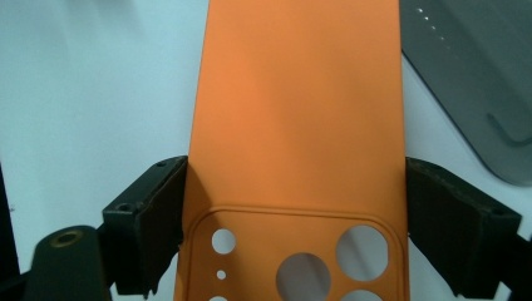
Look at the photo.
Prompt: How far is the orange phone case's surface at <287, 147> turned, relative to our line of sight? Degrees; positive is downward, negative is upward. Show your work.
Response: Normal (right, down, forward): (-0.04, -0.23, -0.97)
Result: -14

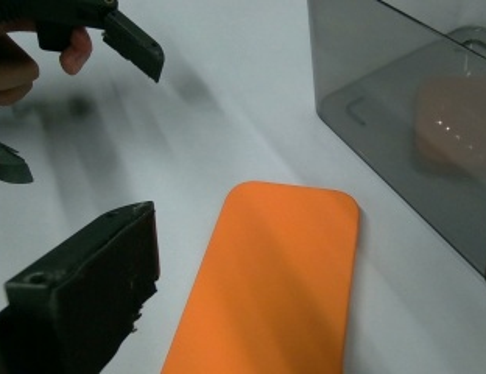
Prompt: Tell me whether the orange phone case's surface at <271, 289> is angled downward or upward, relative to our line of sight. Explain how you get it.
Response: Normal (right, down, forward): (-0.21, -0.58, -0.79)
Result: up

